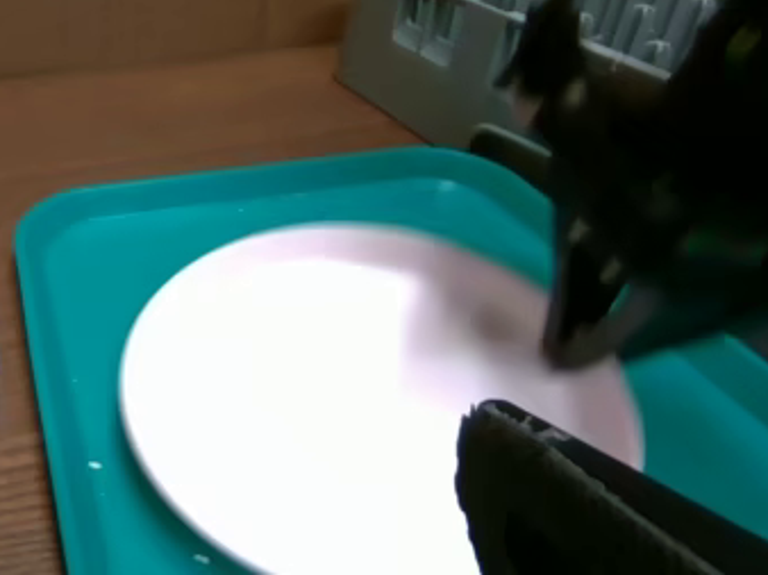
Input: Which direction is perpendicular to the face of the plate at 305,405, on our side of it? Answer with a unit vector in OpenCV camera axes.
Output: [0.17, -0.77, -0.61]
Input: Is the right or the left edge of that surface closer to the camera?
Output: left
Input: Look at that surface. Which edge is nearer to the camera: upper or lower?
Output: lower
